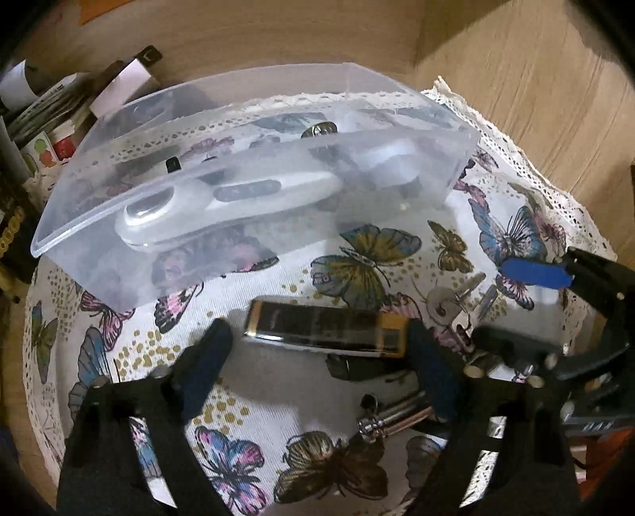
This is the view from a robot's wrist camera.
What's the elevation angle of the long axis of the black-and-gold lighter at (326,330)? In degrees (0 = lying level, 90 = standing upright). 6 deg.
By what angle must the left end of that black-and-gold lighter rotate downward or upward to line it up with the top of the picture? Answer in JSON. {"turn": "down", "degrees": 7}
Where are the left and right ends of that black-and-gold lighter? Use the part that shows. (246,318) and (407,337)
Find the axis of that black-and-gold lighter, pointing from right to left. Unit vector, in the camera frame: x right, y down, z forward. (-0.99, -0.11, 0.09)
